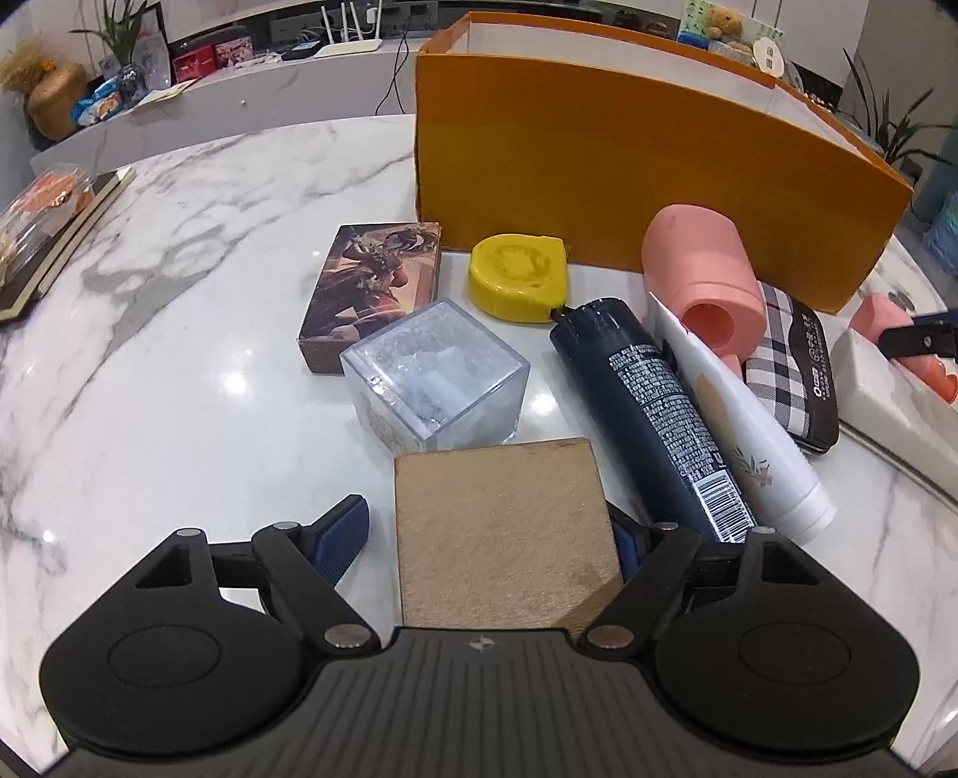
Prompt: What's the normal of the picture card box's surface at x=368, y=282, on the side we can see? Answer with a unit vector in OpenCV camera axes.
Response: (0.03, -0.57, -0.82)

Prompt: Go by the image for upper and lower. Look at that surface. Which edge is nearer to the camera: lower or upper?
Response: lower

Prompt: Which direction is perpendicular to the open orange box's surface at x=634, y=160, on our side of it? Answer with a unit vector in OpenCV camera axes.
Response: (-0.10, 0.81, -0.57)

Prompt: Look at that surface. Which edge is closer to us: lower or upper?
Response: upper

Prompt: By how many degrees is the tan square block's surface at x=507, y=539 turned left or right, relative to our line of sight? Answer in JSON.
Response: {"direction": "none", "degrees": 0}

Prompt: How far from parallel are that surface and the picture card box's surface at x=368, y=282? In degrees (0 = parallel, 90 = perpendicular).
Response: 6 deg

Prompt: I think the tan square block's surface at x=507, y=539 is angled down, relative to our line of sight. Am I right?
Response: no

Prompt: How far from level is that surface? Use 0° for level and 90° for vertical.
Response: 7 deg

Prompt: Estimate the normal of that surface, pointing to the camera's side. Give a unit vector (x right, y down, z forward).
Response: (-0.06, -0.52, -0.85)

